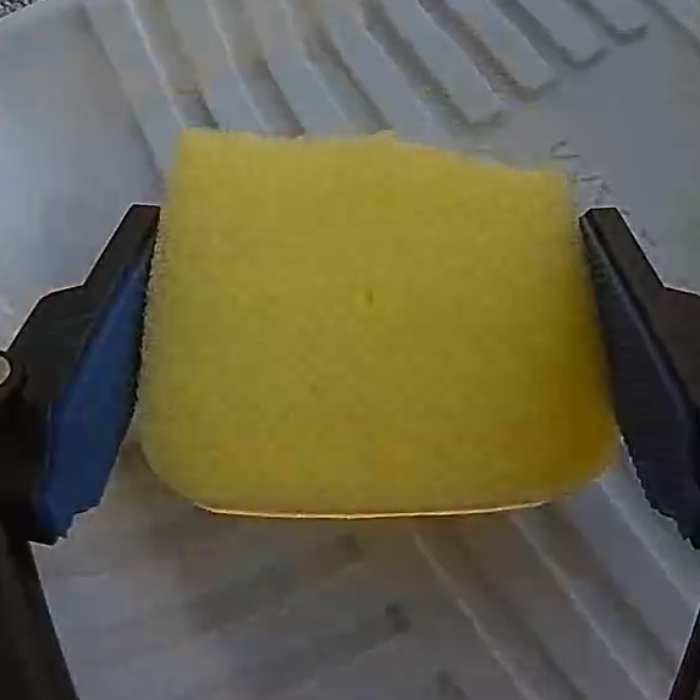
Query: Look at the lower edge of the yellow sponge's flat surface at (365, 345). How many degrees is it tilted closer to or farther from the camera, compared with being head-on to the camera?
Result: closer to the camera by 16 deg
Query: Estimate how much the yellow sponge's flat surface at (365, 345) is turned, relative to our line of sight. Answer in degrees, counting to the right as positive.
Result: 0
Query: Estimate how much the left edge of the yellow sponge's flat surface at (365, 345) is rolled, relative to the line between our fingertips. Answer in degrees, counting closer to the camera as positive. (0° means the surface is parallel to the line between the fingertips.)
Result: -1
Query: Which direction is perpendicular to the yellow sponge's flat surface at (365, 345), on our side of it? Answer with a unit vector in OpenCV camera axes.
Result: x=-0.02, y=-0.27, z=-0.96
